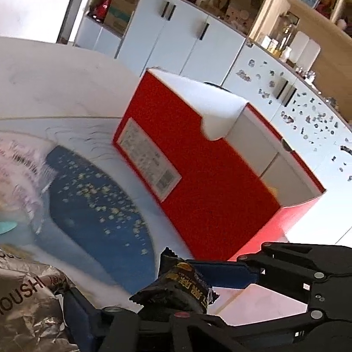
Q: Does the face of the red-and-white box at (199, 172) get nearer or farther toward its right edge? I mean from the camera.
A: nearer
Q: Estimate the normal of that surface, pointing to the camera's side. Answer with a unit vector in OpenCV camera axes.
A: (-0.60, 0.05, -0.80)
